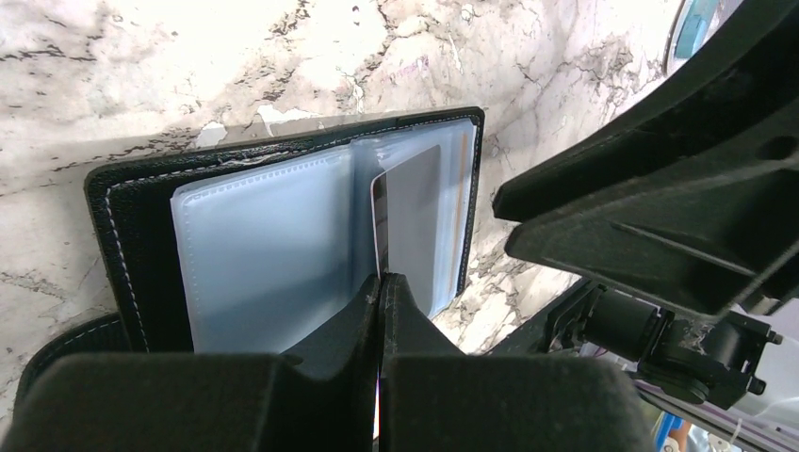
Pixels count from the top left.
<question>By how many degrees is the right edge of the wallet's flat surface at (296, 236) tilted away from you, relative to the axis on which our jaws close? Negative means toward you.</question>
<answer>49</answer>
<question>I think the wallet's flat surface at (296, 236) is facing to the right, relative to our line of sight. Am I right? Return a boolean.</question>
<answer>True</answer>
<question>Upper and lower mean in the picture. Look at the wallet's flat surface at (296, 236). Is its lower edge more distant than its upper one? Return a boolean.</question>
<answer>True</answer>
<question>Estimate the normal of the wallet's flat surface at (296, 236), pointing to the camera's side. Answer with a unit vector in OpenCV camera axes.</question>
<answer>[0.75, 0.26, -0.60]</answer>
